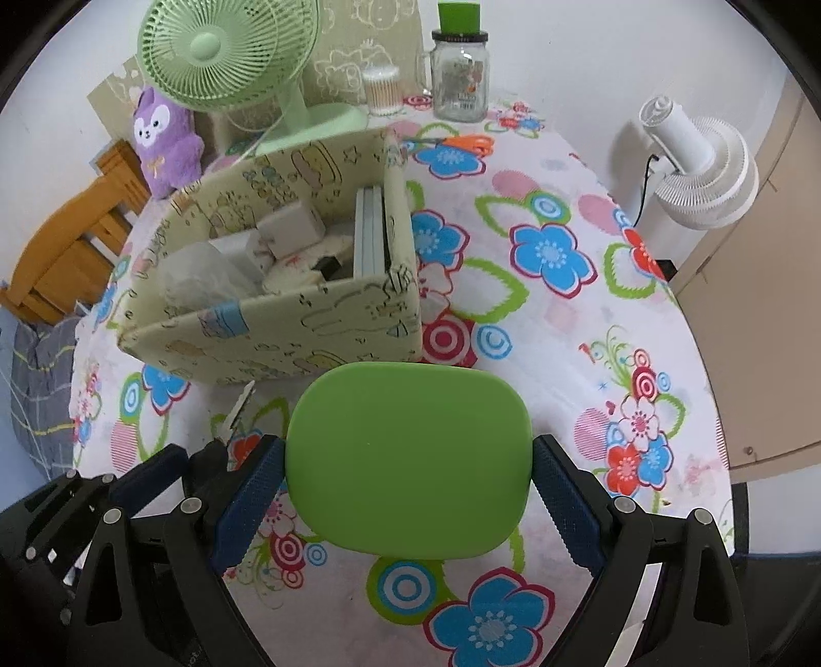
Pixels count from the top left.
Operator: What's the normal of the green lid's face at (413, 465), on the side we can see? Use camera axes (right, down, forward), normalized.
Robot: x=-0.04, y=-0.29, z=-0.96
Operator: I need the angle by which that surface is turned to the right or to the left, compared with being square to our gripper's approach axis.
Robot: To the left by 3 deg.
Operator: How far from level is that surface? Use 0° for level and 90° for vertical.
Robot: 10 deg.
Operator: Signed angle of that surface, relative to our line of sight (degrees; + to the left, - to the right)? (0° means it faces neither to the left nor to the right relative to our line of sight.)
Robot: 1
